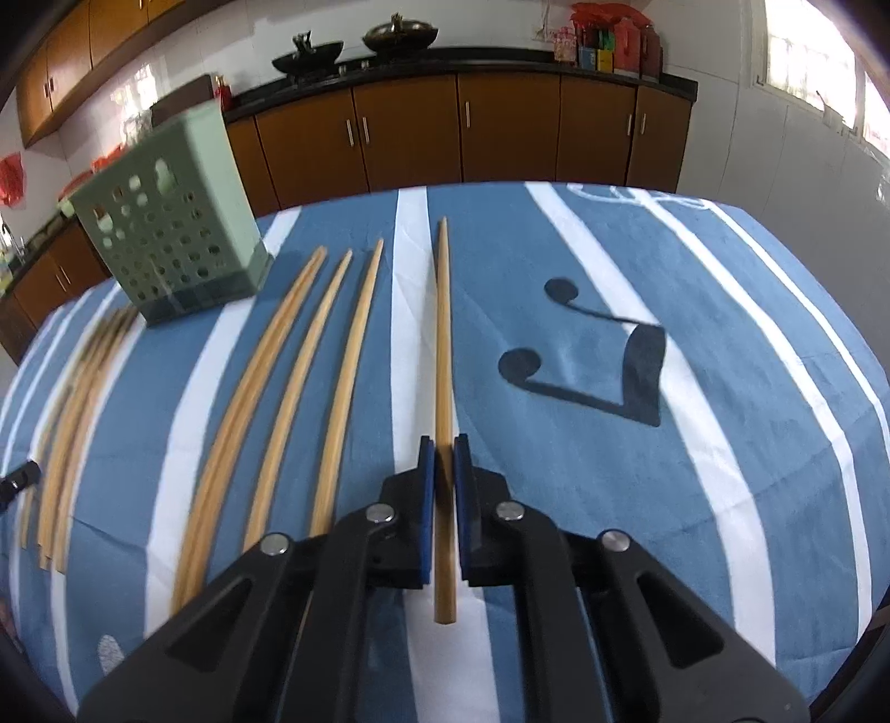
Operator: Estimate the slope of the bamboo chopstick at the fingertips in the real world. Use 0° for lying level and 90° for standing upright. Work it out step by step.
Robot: Ends: upper 442,217; lower 446,623
Axis, lower to upper (right, down, forward): [-0.01, -0.75, 0.66]
Up: [-0.06, -0.65, -0.76]
Result: 1 degree
